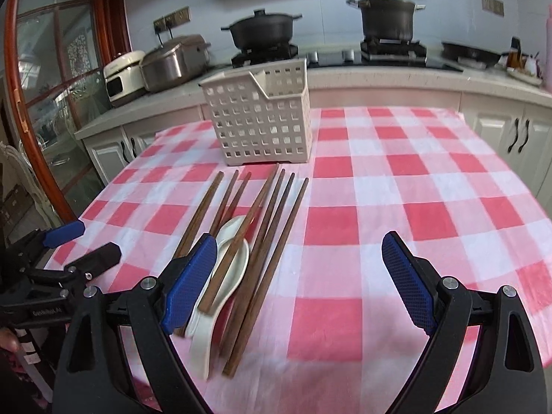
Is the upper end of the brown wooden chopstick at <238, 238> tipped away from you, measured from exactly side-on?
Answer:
Yep
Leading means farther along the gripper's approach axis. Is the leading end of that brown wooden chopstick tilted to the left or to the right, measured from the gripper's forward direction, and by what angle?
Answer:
To the right by 10 degrees
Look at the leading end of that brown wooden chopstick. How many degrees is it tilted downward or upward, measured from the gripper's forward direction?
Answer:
Upward by 14 degrees
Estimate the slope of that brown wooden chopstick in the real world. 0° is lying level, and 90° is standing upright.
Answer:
7 degrees
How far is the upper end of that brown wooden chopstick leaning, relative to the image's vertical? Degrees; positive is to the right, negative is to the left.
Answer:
28
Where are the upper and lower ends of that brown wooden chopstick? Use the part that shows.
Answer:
<278, 164> and <201, 312>
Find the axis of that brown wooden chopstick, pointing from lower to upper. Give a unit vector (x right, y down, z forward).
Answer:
(0.25, -0.58, 0.77)
